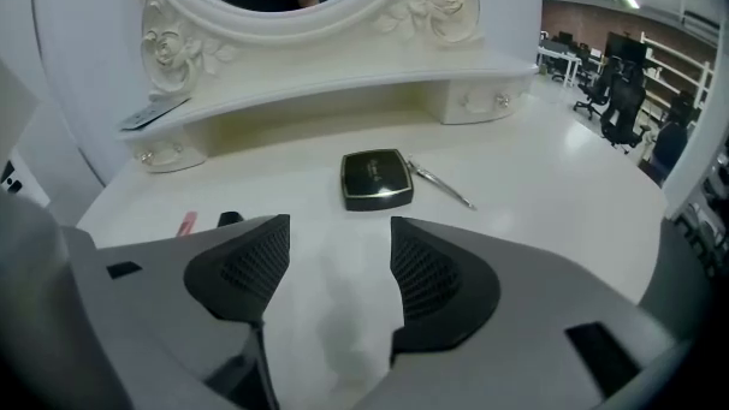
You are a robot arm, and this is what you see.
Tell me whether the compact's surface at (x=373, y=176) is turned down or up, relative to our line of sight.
up

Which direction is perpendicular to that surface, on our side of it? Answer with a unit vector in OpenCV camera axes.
[-0.05, -0.53, -0.84]

